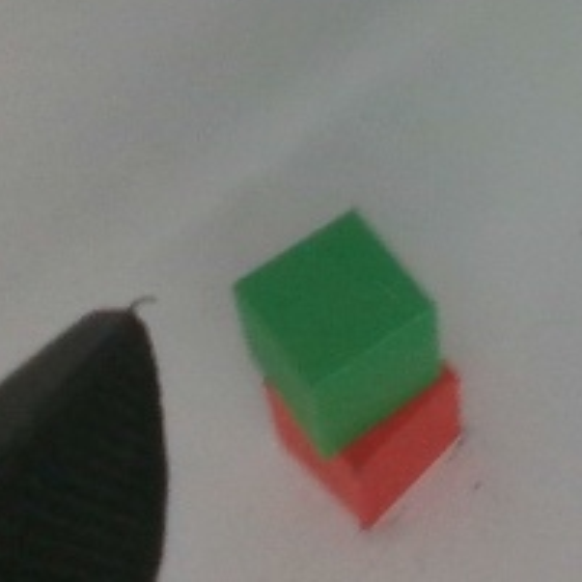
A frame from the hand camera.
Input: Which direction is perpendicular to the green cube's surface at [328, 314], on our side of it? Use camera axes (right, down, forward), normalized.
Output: [-0.18, -0.45, -0.87]
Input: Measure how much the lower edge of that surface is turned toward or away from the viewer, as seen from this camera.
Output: 26° toward
